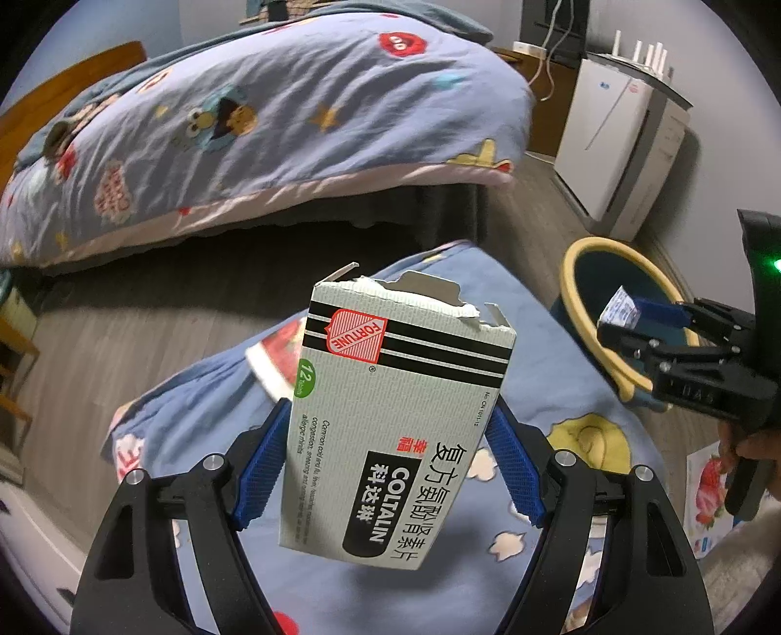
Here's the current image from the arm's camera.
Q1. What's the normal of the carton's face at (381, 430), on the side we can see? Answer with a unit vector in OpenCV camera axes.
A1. x=0.03, y=0.08, z=-1.00

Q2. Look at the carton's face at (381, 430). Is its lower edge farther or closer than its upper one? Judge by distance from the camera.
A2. farther

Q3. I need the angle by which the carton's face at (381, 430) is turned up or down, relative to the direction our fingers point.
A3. 9° up

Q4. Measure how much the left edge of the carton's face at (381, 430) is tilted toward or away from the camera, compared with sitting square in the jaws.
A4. 1° toward the camera

